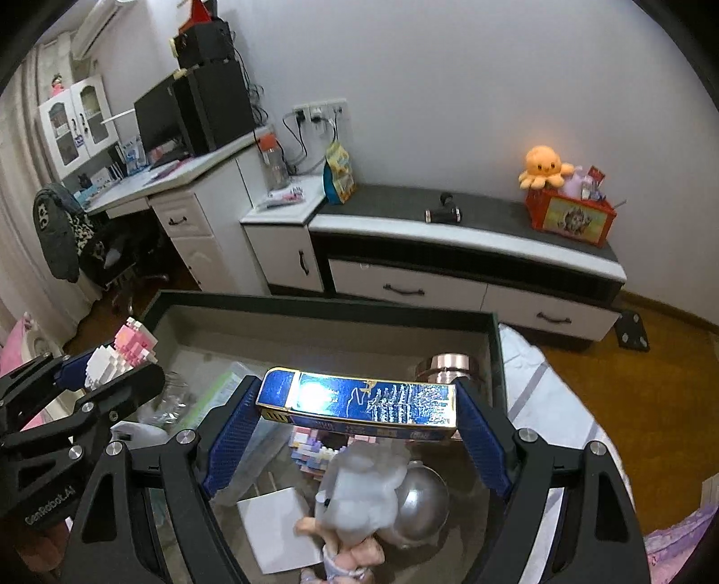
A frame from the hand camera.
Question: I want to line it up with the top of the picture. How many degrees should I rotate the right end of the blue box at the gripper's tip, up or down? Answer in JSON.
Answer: {"turn": "up", "degrees": 7}

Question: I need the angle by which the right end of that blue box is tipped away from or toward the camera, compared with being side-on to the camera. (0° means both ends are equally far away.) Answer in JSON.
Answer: {"direction": "toward", "degrees": 6}

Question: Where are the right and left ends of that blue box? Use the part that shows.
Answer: (457,415) and (258,390)

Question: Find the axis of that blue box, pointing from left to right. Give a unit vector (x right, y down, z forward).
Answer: (0.99, 0.08, -0.13)

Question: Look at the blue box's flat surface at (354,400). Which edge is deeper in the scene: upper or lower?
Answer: Upper

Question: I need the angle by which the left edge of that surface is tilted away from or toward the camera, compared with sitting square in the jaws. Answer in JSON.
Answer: {"direction": "away", "degrees": 4}

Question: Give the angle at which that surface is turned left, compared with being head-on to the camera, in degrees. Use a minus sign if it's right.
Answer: 4

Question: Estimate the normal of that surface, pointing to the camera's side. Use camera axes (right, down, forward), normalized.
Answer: (-0.04, -0.71, -0.70)

